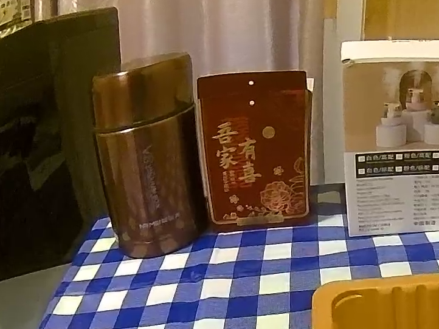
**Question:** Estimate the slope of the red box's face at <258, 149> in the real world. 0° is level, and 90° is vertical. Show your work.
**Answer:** Normal (right, down, forward): [-0.17, 0.35, -0.92]
Up: [-0.17, -0.93, -0.33]
Result: 90°

